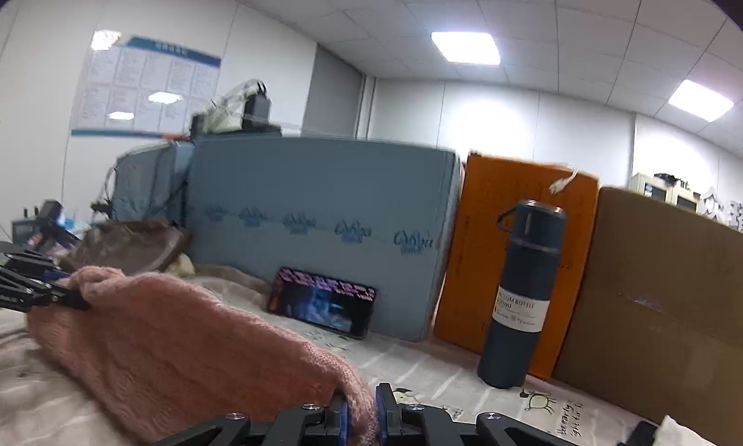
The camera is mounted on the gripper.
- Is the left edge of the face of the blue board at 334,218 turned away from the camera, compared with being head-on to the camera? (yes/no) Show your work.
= Normal (right, down, forward): x=-0.28, y=-0.02, z=-0.96
Result: Yes
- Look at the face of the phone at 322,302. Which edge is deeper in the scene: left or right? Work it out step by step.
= Normal (right, down, forward): x=-0.15, y=-0.54, z=-0.83
Result: Left
